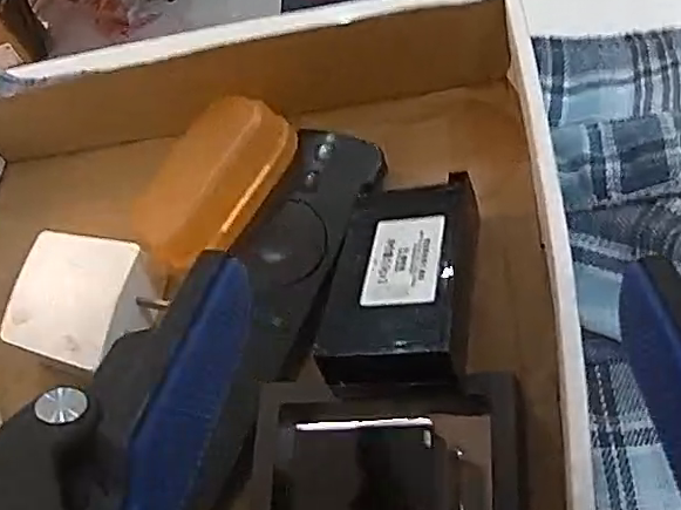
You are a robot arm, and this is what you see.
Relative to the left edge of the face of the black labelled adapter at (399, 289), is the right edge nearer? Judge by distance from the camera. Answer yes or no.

yes

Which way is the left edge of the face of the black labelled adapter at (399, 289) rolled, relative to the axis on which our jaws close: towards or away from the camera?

away

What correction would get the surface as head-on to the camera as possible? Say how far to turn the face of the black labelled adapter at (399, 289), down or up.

turn it 42° down

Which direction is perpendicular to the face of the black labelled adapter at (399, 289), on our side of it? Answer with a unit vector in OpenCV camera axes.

[-0.32, -0.68, -0.66]

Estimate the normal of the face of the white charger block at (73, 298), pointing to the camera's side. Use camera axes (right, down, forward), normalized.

[-0.31, -0.43, -0.85]

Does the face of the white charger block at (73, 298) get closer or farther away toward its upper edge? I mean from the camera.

farther away

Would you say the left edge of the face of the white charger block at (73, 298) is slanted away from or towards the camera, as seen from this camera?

away

